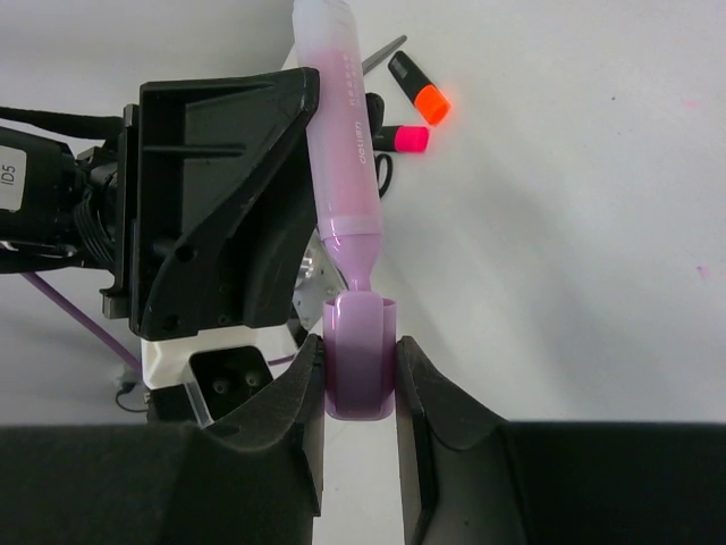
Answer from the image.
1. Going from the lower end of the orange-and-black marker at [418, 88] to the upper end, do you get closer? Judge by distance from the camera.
No.
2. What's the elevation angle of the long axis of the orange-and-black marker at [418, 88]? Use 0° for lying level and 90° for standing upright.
1°.
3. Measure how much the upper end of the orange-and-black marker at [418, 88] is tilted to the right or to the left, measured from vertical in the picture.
39° left.
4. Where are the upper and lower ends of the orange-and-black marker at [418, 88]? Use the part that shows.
[392, 56] and [443, 119]
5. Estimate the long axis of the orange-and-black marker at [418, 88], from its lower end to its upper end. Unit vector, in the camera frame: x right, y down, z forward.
(-0.38, -0.77, 0.51)
